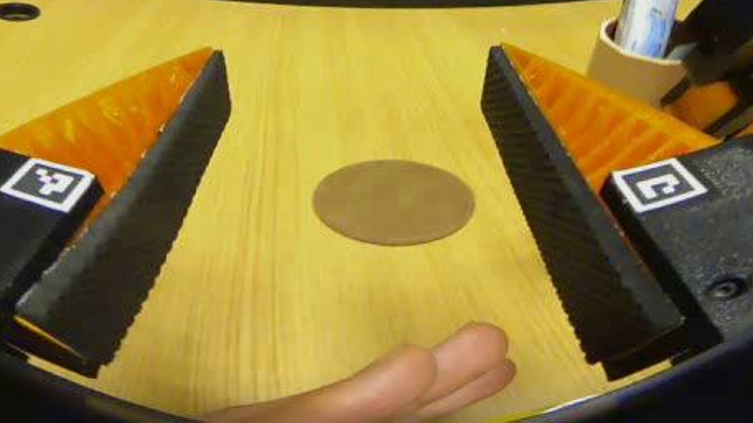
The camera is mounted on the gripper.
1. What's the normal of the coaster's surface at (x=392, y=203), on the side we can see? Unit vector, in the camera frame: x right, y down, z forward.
[0.08, -0.69, -0.72]
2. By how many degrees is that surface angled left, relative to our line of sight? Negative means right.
-8
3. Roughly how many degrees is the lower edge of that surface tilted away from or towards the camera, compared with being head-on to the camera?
45° towards
